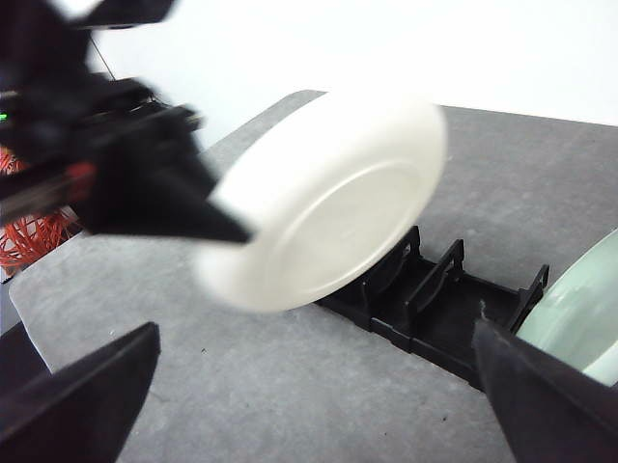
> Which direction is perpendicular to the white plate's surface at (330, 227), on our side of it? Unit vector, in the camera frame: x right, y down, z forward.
x=0.53, y=0.65, z=-0.55
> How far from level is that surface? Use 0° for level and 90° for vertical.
73 degrees
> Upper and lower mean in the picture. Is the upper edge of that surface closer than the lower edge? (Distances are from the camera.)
yes
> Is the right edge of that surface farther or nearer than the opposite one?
farther
